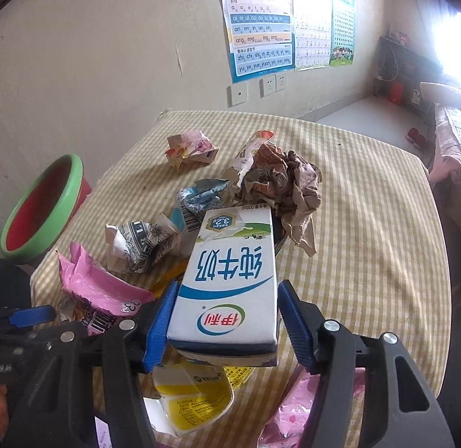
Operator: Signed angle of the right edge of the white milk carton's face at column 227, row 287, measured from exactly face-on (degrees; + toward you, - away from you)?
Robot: 14
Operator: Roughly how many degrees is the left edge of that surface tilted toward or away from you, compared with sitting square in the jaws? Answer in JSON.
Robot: {"direction": "away", "degrees": 11}
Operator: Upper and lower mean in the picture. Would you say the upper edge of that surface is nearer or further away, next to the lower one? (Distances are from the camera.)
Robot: Further away
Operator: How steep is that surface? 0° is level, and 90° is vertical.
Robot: 21 degrees
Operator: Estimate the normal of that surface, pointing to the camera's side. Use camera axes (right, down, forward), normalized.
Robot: x=-0.18, y=-0.82, z=-0.55
